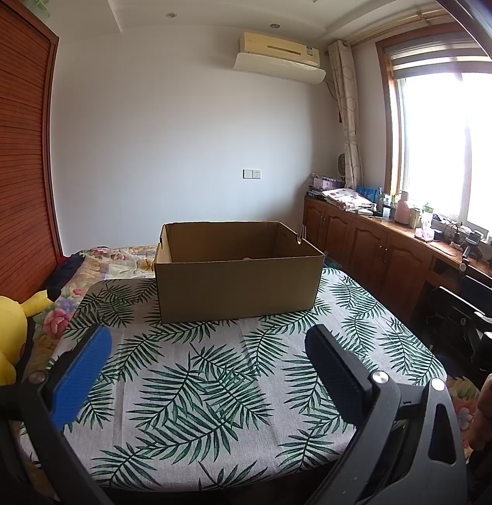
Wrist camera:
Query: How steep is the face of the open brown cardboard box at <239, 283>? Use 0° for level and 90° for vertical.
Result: 88°
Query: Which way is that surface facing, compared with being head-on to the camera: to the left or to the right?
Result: right
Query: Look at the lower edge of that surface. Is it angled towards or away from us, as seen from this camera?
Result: away
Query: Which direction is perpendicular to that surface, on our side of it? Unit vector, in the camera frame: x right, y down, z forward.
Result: (0.26, 0.42, -0.87)
